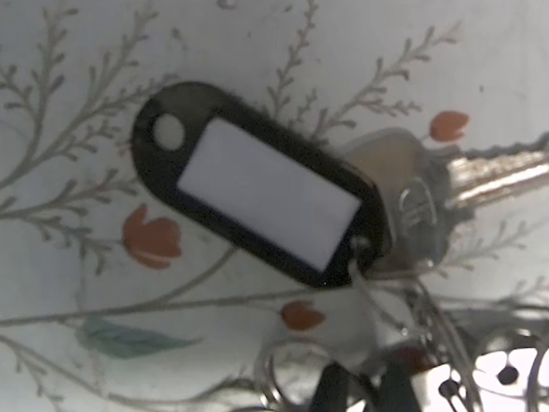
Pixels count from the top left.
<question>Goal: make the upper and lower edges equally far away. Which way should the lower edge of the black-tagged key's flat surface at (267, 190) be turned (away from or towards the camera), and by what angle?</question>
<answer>Turn it towards the camera by 18 degrees.</answer>
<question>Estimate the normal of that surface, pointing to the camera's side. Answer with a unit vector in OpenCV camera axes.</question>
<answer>[-0.13, 0.33, -0.93]</answer>
